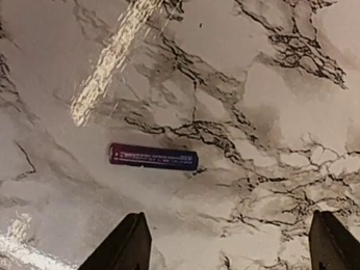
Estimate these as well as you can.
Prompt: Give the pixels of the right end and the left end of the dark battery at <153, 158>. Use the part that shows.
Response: <198, 162> and <108, 152>

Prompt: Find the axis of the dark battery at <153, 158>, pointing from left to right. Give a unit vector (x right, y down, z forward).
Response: [0.94, 0.11, 0.31]

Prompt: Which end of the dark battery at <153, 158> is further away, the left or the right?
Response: the right end

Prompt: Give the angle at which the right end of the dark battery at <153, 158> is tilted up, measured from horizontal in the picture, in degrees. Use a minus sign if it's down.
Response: -6

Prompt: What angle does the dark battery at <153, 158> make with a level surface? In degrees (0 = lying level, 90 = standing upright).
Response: 3°

